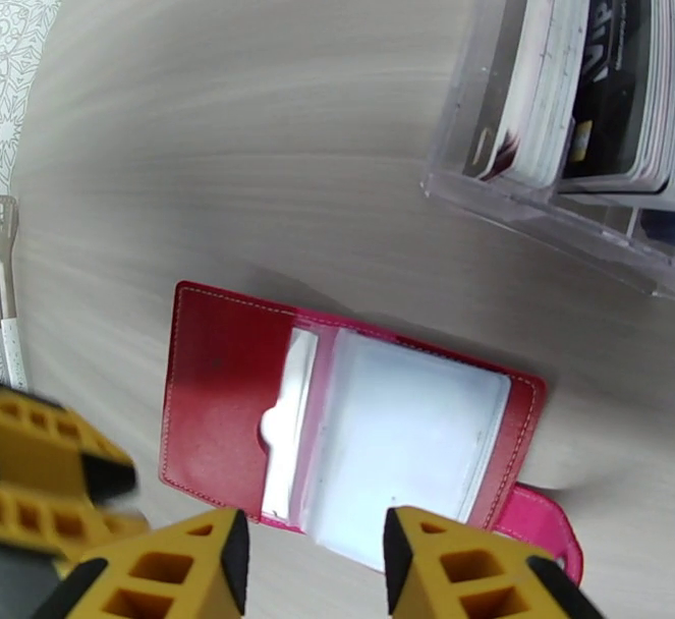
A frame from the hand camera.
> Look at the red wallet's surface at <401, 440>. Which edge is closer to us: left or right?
right
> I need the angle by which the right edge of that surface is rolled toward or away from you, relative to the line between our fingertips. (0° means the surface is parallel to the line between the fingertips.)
toward by 31 degrees
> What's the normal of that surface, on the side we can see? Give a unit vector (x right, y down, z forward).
(-0.48, 0.03, -0.87)
